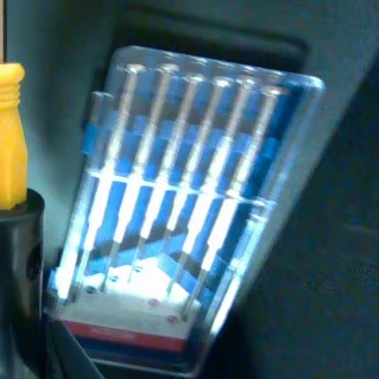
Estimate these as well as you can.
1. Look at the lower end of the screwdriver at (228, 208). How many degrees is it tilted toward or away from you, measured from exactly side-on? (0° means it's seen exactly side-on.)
away from me by 13 deg
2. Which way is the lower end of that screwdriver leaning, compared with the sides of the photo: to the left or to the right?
to the left
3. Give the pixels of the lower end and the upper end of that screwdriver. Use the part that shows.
(184, 318) and (277, 86)
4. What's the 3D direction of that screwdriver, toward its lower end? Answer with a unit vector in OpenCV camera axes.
x=-0.29, y=0.94, z=0.20
